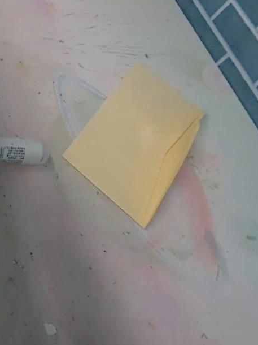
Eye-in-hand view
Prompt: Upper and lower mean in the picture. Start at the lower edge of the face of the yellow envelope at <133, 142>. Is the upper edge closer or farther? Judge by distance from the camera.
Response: Farther.

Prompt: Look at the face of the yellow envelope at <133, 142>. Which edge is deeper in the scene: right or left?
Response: Right.

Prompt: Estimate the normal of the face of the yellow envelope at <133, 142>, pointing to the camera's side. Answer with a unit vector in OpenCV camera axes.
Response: x=0.59, y=-0.46, z=-0.66

